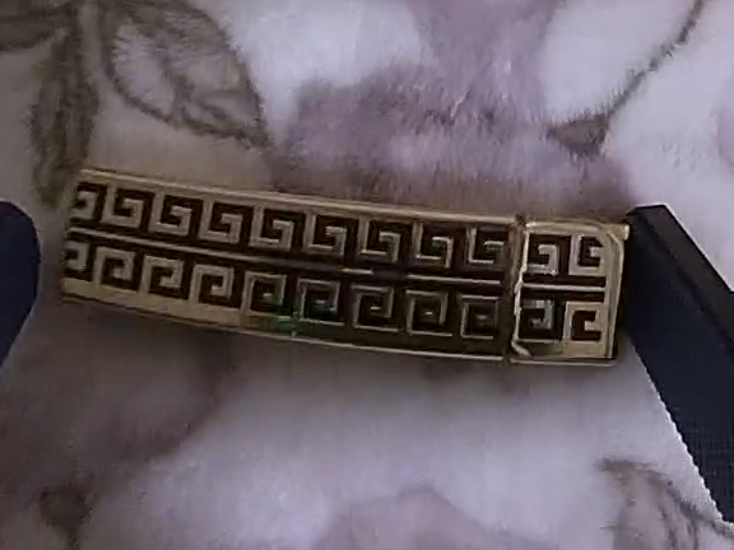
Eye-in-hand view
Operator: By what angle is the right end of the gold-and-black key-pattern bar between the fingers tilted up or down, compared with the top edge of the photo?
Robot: down by 8 deg
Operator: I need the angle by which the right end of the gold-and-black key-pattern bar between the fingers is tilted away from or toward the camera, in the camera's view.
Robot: toward by 5 deg
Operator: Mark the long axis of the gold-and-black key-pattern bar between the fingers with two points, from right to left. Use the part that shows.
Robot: column 620, row 301 and column 66, row 228
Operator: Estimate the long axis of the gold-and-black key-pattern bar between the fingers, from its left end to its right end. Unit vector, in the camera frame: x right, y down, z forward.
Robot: [0.99, 0.13, -0.04]
